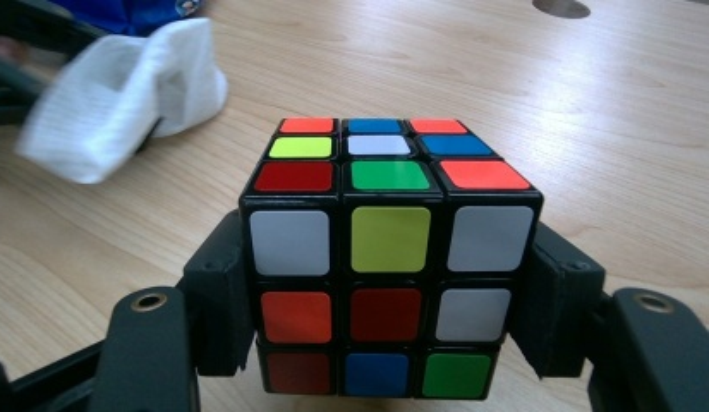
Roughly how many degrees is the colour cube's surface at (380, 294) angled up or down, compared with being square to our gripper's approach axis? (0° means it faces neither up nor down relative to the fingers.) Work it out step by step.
Normal (right, down, forward): [0.03, 0.39, -0.92]
Fingers: [-0.03, -0.31, 0.95]
Result: Down by 5°

